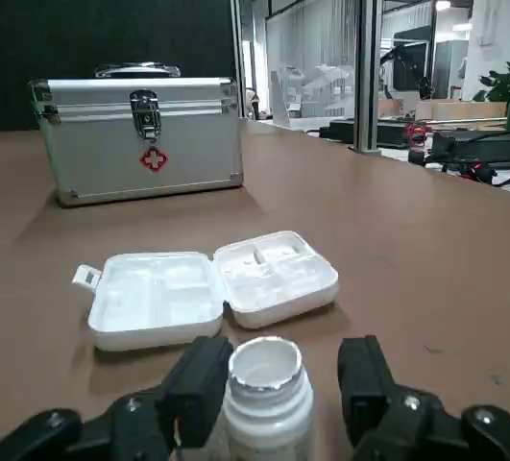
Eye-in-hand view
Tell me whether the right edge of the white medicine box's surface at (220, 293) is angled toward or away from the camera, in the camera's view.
toward the camera
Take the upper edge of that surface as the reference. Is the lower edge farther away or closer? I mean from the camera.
closer
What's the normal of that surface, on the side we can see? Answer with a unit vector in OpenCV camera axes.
x=-0.10, y=-0.94, z=-0.34
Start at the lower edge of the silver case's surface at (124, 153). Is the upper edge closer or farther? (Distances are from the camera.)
closer
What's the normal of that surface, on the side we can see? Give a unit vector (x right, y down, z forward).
x=0.26, y=0.34, z=-0.90
